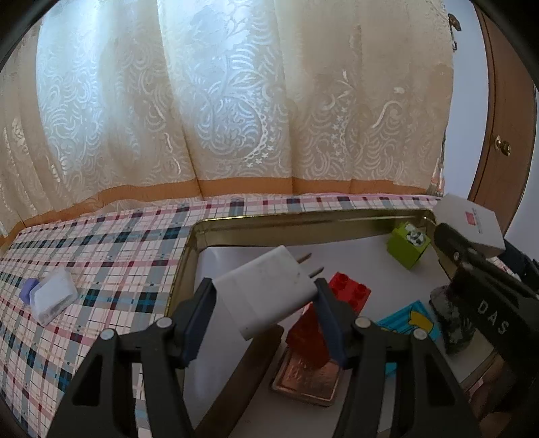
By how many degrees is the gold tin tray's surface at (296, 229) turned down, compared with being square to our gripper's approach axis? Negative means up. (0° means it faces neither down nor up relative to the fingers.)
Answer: 15
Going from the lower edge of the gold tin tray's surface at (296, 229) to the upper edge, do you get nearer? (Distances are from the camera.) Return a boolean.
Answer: true
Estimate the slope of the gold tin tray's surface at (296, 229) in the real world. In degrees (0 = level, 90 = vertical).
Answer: 82 deg
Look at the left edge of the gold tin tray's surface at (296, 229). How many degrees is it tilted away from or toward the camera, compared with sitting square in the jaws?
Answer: 6 deg toward
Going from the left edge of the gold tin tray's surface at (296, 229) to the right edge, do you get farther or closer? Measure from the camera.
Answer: farther
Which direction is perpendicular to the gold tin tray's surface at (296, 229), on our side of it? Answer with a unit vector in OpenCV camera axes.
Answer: x=0.13, y=0.45, z=-0.88
